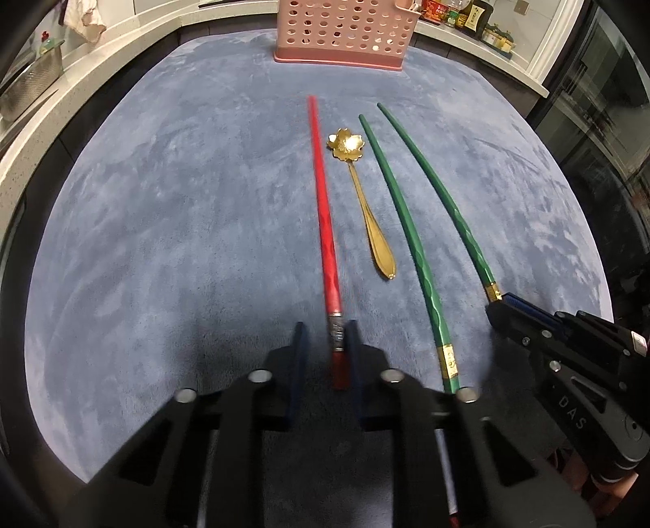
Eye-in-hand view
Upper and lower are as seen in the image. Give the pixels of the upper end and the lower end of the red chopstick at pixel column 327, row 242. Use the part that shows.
column 311, row 95 and column 341, row 389
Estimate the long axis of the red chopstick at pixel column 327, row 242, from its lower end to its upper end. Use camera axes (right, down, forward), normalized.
[-0.09, -0.92, 0.37]
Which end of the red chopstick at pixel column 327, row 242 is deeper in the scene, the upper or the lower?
upper
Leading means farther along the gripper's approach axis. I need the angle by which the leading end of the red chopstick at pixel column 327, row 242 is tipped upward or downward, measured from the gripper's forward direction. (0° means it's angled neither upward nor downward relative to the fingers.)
up by 53°
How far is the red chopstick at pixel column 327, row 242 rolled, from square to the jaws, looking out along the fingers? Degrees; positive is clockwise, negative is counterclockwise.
-7
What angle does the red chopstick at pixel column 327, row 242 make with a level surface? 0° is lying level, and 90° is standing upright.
0°
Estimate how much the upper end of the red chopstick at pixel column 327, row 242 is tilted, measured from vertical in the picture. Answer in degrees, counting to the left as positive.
6
